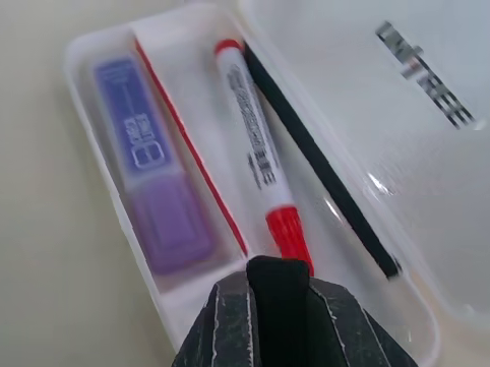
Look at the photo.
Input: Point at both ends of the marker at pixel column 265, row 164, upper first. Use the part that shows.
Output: column 224, row 39 and column 302, row 278
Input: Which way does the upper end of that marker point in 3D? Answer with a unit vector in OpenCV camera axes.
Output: x=-0.25, y=-0.85, z=0.47
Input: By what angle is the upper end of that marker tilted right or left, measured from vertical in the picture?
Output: Left by 18 deg.
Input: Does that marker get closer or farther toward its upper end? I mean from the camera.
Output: Farther.
